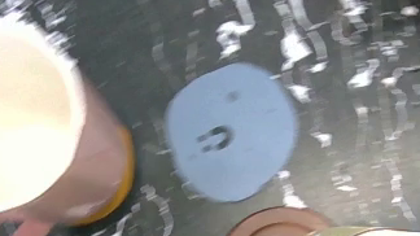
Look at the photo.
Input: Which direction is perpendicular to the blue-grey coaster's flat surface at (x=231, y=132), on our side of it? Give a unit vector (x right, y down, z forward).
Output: x=-0.08, y=-0.29, z=-0.95
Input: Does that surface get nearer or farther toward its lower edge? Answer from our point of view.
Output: nearer
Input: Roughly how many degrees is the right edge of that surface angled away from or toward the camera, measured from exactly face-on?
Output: toward the camera by 2°
